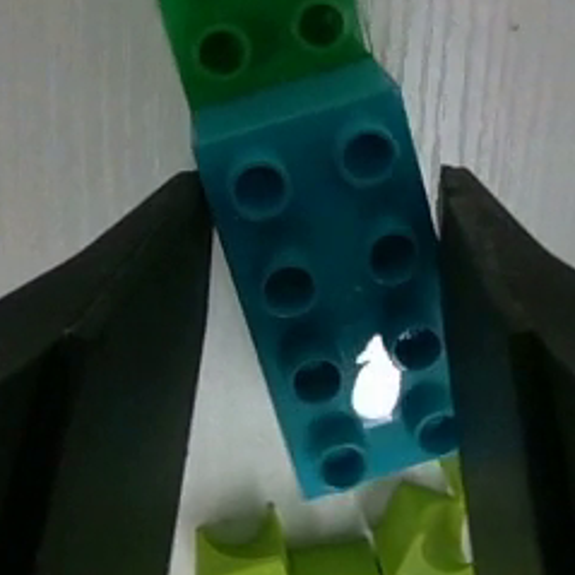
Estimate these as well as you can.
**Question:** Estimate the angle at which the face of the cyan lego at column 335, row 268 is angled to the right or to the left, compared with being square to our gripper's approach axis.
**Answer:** to the right by 10 degrees

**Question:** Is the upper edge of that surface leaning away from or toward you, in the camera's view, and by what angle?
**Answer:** toward me by 26 degrees

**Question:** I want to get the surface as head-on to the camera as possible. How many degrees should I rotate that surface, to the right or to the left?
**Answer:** turn it to the left by 7 degrees

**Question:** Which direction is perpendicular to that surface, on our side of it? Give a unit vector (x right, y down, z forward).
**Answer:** (0.07, 0.45, -0.89)

